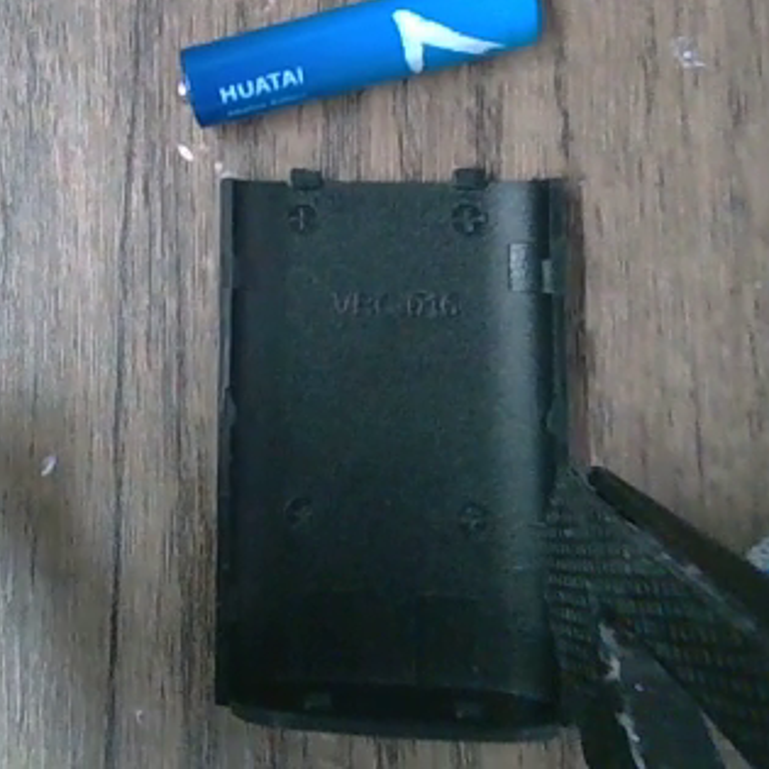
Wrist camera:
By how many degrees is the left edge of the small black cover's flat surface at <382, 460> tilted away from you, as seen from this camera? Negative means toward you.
-1
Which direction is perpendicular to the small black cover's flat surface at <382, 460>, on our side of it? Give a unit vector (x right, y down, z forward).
(0.02, 0.05, -1.00)
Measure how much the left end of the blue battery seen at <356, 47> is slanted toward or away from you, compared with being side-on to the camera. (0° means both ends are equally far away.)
6° toward me
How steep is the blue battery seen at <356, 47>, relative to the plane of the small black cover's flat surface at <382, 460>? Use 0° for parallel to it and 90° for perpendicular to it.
3°
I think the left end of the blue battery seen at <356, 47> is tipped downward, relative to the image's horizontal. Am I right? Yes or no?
Yes
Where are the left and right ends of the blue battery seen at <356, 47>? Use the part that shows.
<183, 89> and <539, 2>
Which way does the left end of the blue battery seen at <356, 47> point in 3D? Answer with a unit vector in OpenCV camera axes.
(-0.97, 0.23, -0.06)
